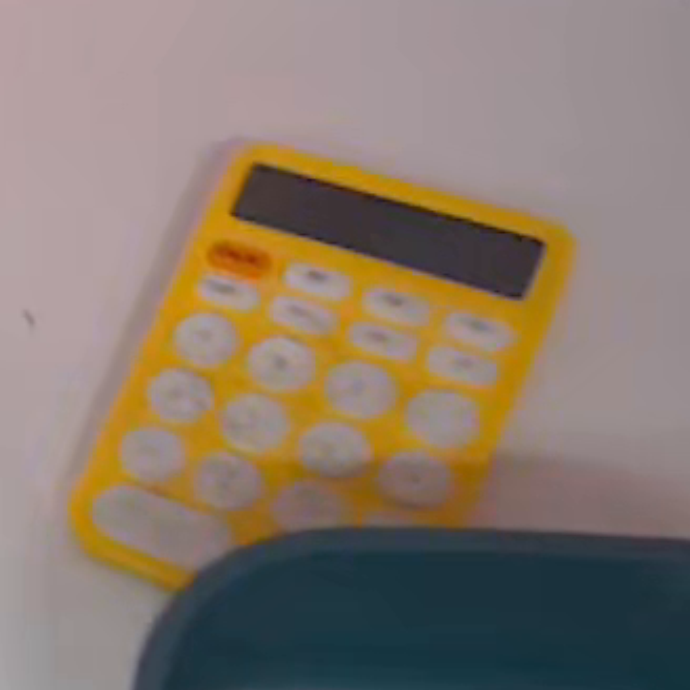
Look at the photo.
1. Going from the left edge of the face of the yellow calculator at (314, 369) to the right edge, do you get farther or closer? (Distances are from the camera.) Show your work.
Normal (right, down, forward): [0.26, -0.50, -0.82]
Result: Farther
